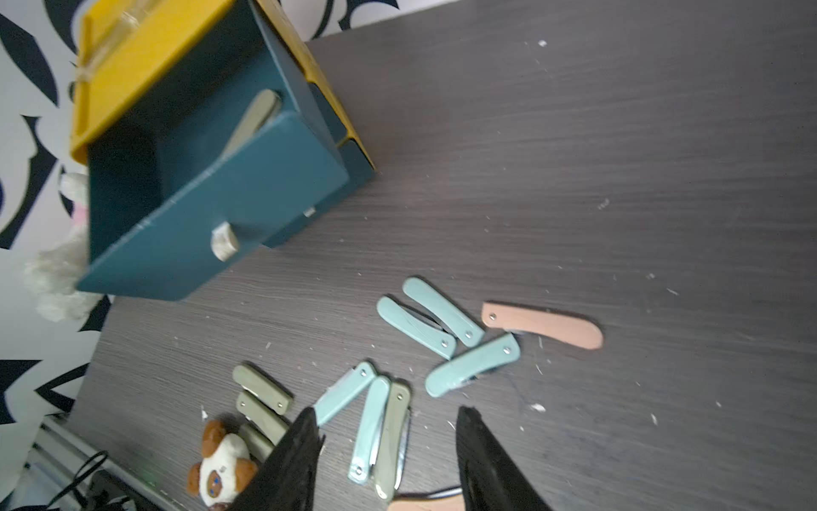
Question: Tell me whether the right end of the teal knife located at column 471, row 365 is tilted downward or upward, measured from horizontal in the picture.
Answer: Upward.

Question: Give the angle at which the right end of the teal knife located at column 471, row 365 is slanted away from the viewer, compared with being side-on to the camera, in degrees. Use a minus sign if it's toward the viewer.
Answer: -8

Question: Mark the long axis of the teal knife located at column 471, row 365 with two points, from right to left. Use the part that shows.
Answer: column 517, row 342 and column 426, row 388

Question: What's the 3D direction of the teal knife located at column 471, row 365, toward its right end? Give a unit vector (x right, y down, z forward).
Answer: x=0.85, y=-0.50, z=-0.16

